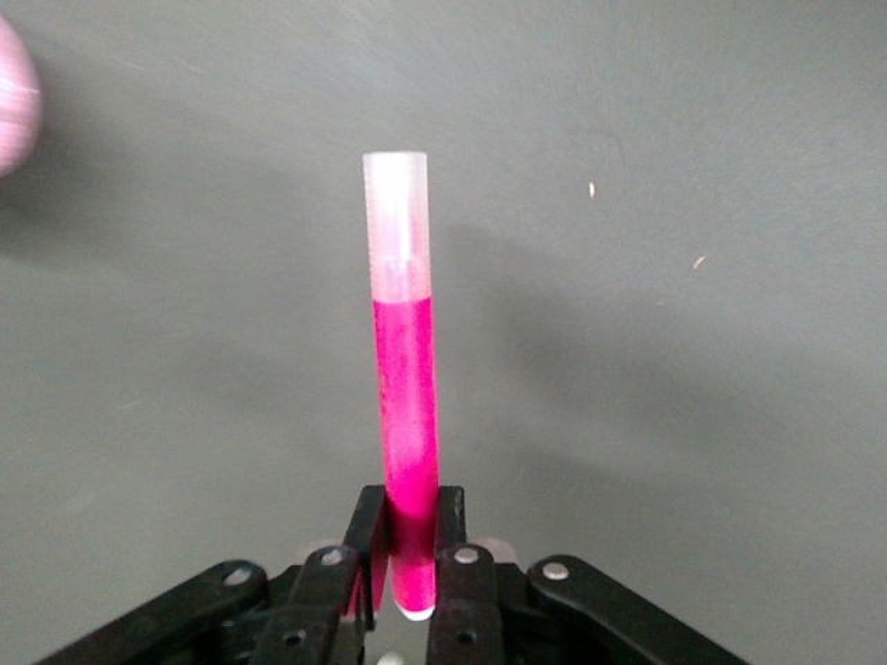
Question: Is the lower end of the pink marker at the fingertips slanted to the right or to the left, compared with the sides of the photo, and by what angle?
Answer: right by 3°

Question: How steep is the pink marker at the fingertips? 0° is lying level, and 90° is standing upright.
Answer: 7°

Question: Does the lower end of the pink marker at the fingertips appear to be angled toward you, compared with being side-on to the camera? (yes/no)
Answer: no

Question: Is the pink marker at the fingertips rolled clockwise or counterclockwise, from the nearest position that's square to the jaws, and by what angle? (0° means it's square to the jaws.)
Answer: CCW by 1°

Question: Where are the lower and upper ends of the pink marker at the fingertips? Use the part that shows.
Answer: (x=418, y=619) and (x=393, y=152)

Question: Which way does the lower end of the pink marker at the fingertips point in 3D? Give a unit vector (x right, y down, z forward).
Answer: x=0.04, y=0.99, z=0.15

